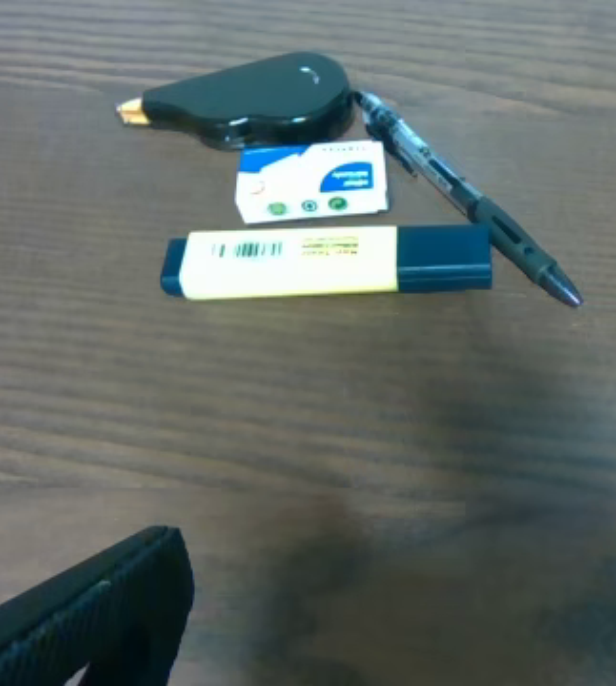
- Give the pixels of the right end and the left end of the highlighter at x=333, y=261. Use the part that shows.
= x=490, y=259 and x=159, y=264
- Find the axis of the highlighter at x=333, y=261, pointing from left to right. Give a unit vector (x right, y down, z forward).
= [0.97, -0.02, -0.23]
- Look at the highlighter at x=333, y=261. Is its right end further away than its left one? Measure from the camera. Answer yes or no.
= no
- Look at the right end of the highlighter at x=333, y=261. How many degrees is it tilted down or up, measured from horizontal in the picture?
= 1° up
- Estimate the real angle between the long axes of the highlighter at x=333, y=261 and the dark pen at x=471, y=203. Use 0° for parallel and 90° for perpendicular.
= 51°
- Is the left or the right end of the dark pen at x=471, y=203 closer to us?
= right
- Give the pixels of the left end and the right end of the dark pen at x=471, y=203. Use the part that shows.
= x=352, y=97 and x=582, y=302
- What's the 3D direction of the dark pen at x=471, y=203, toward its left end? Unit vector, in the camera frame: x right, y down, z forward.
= [-0.53, -0.66, 0.52]
